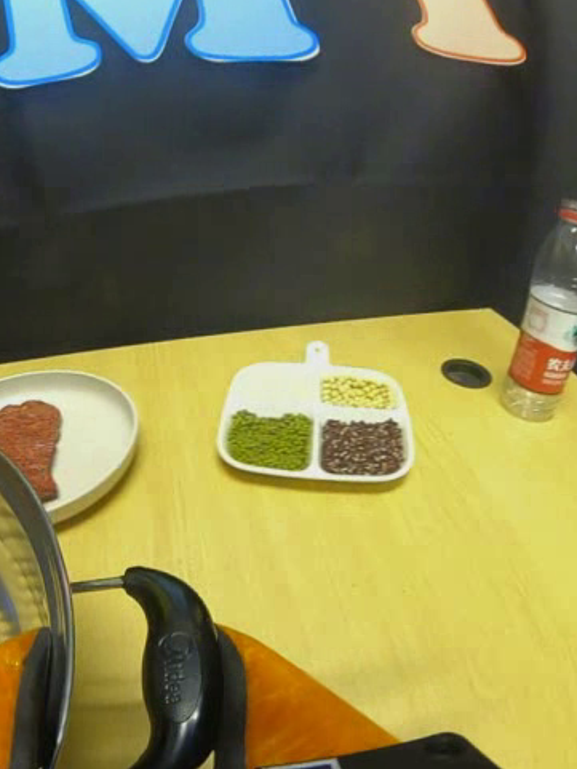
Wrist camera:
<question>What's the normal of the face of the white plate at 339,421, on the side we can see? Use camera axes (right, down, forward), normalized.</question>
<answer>[0.03, -0.81, -0.59]</answer>
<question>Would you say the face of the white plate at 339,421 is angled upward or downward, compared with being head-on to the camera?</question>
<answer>Up.</answer>
